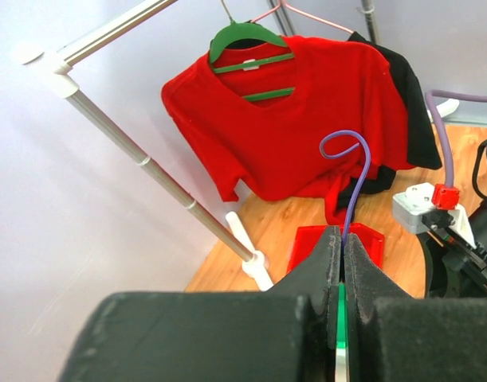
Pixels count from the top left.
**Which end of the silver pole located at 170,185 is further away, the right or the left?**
The right end.

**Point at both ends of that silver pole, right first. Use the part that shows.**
250,259 and 72,94

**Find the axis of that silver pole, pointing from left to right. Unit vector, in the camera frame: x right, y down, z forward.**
[0.49, 0.60, 0.63]

